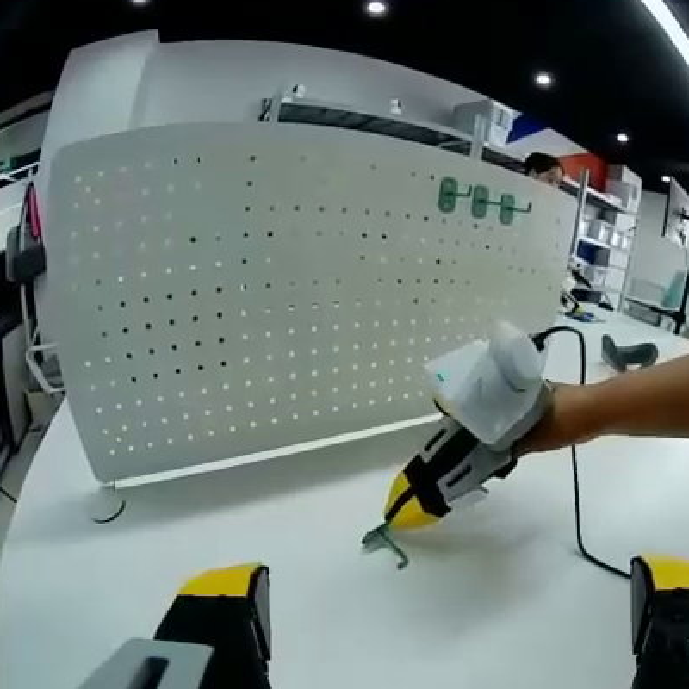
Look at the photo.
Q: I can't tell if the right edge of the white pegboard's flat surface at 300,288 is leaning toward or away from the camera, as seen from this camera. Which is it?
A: Away
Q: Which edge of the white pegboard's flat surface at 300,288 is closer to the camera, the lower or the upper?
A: Upper
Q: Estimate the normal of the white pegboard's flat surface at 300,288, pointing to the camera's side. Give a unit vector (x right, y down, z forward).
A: x=0.36, y=0.31, z=-0.88
